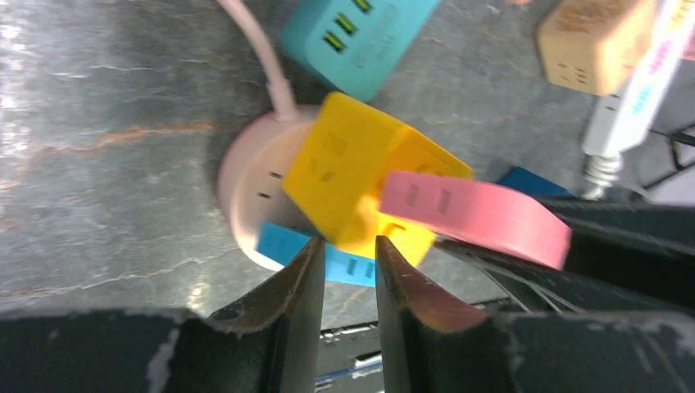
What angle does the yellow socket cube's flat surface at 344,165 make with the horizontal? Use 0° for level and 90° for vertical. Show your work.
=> Normal (right, down, forward): (-0.66, -0.14, -0.74)
Up: (0.50, 0.46, -0.73)
Result: 81°
